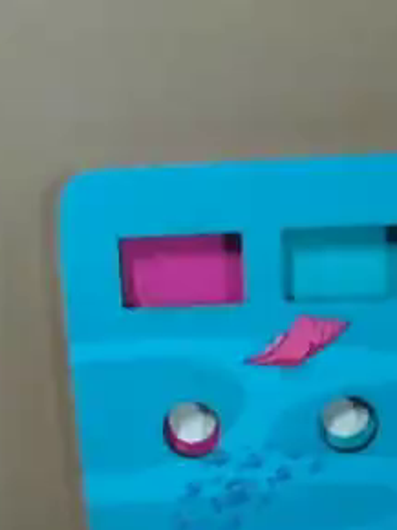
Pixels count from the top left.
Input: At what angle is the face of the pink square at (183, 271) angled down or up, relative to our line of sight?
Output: 0 degrees.
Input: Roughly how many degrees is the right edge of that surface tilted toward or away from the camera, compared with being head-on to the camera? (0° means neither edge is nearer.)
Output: Toward by 7 degrees.
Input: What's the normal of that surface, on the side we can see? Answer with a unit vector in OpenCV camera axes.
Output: (-0.10, -0.02, -1.00)
